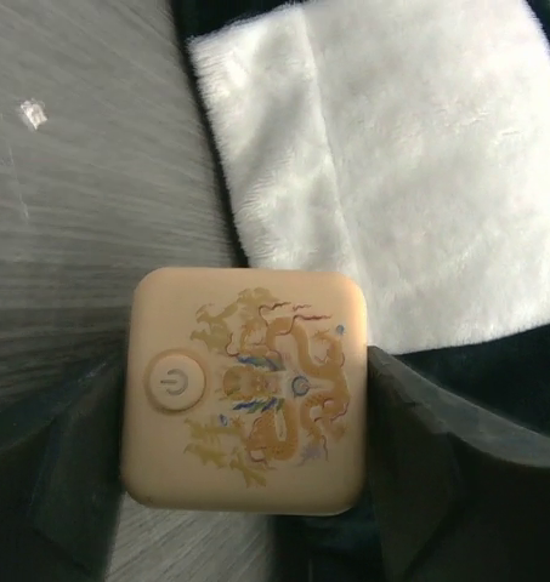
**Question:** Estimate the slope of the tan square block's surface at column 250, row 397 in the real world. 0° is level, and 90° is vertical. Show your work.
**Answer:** Normal (right, down, forward): (0.07, -0.24, -0.97)
Up: (0.93, -0.07, -0.36)
Result: 65 deg

